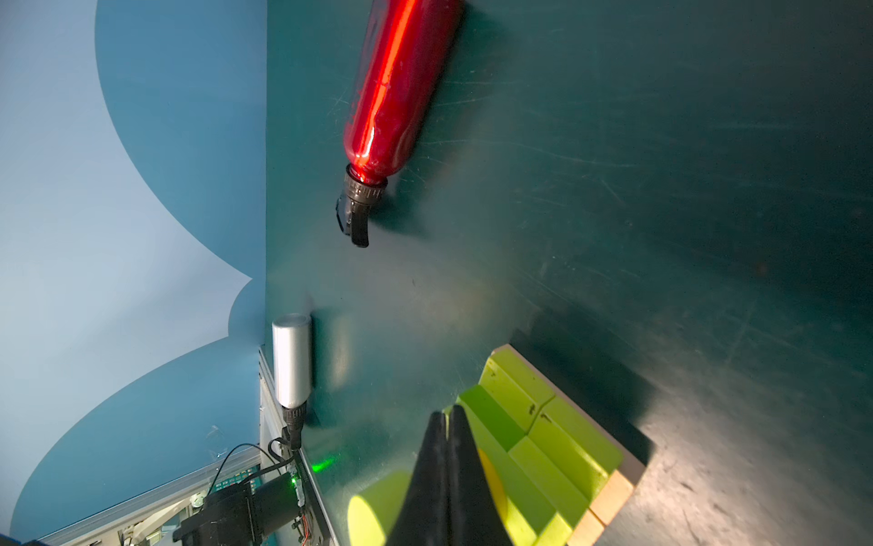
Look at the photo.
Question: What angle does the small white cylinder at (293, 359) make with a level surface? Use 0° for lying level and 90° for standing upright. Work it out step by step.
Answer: Ends: upper (293, 314); lower (292, 408)
Axis, lower to upper (right, down, forward): (0.11, -0.96, -0.26)
Up: (-0.76, 0.12, -0.64)
Result: 2°

